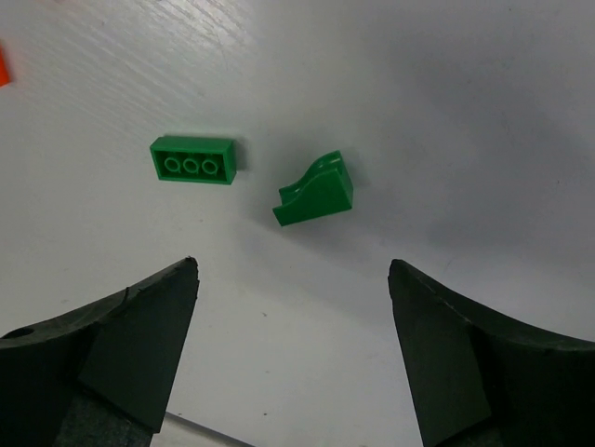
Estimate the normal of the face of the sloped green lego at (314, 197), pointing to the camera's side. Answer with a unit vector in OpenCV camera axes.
x=-0.15, y=0.60, z=-0.79

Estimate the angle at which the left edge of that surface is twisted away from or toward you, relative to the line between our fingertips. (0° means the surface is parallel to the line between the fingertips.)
7° away from me

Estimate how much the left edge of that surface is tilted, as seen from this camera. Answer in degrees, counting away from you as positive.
7

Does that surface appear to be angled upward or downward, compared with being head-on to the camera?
downward

